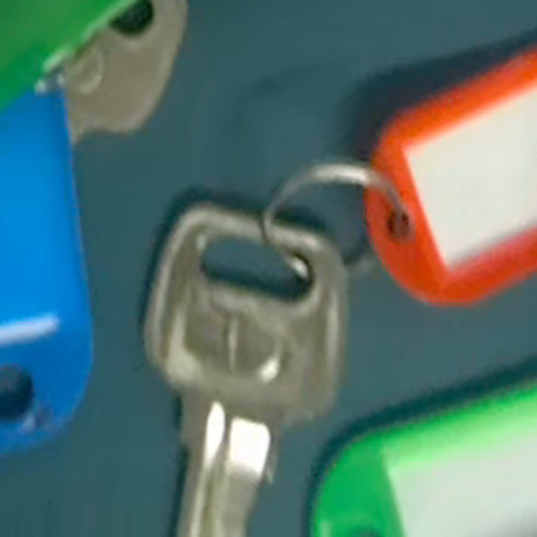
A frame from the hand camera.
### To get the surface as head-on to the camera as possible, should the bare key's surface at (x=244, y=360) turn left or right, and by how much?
Turn it left by 7 degrees

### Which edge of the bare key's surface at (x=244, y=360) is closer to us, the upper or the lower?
Upper

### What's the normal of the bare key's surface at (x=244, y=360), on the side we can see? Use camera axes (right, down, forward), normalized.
x=0.14, y=0.26, z=-0.96

